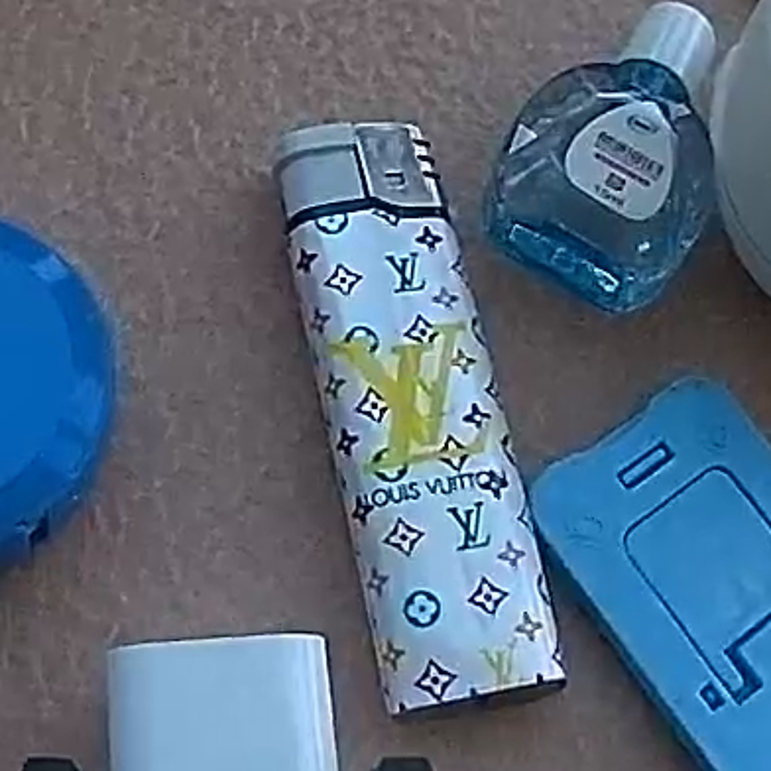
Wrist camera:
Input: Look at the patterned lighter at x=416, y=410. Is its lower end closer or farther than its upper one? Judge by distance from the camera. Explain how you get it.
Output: Ends: lower x=476, y=705; upper x=347, y=117
Axis, upper to lower (right, down, forward): x=0.20, y=0.92, z=-0.34
Result: closer
